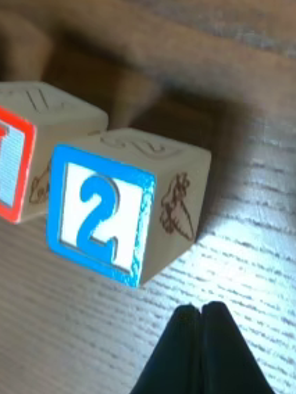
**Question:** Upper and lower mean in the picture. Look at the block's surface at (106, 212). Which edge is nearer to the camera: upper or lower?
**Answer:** Upper

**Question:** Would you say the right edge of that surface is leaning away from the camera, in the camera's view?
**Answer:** Nope

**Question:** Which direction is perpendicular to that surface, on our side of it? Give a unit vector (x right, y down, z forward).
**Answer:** [-0.52, 0.24, -0.82]

